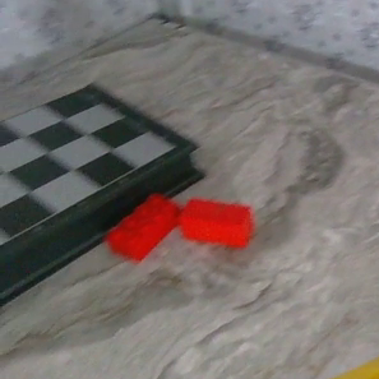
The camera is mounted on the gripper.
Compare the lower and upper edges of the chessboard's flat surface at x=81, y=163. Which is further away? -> The upper edge.
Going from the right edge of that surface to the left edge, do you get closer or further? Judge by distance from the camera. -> Further.
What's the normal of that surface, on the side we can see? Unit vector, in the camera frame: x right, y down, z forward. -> (-0.17, -0.73, -0.66)
